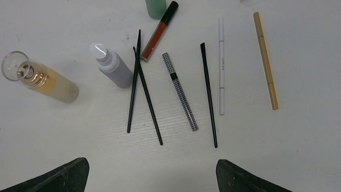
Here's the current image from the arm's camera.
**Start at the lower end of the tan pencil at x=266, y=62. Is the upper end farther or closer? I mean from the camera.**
farther

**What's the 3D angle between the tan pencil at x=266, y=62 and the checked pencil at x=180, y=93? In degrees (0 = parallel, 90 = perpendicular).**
12 degrees

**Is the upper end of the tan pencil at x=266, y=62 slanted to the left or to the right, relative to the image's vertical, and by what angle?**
left by 12 degrees

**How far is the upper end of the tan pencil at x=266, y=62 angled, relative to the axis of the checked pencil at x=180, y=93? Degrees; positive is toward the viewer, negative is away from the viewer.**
-5

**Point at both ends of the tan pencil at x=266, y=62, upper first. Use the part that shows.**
x=255, y=12 and x=276, y=109

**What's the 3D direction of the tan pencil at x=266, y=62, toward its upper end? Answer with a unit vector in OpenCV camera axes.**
x=-0.16, y=-0.95, z=0.26

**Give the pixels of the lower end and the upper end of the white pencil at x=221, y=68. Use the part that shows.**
x=222, y=115 and x=221, y=17

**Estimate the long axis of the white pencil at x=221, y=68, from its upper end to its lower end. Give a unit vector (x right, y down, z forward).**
x=-0.01, y=0.97, z=-0.26

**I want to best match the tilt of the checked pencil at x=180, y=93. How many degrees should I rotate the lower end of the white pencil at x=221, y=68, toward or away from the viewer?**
turn it away from the viewer by 5 degrees

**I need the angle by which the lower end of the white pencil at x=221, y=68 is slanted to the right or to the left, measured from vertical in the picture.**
right by 1 degree

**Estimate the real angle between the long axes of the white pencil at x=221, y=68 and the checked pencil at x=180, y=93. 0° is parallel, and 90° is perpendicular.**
22 degrees

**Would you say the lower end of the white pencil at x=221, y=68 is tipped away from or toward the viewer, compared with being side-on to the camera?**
toward

